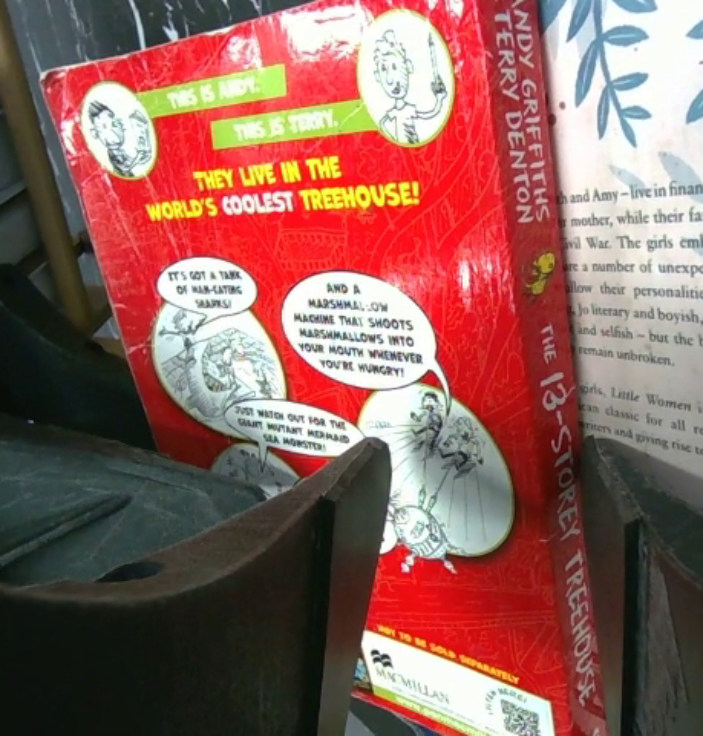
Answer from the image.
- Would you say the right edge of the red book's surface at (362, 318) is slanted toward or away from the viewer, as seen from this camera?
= toward
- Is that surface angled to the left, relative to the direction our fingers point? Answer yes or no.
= yes
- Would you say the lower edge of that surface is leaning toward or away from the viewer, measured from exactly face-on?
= away
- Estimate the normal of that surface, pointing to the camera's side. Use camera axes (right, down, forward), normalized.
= [-0.65, 0.35, -0.67]
